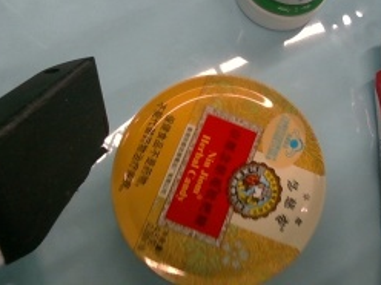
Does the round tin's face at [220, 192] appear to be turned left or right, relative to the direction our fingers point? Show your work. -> Normal (right, down, forward): x=-0.02, y=-0.10, z=-0.99
Fingers: x=0.16, y=-0.41, z=0.90
Result: right
